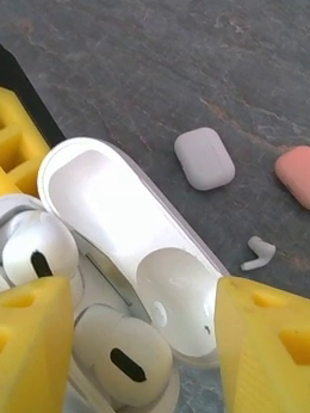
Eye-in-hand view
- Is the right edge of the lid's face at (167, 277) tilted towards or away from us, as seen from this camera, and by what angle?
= 10° towards
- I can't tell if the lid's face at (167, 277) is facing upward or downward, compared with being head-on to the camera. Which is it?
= down
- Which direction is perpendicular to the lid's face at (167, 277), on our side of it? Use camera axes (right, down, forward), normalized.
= [-0.19, 0.26, -0.95]
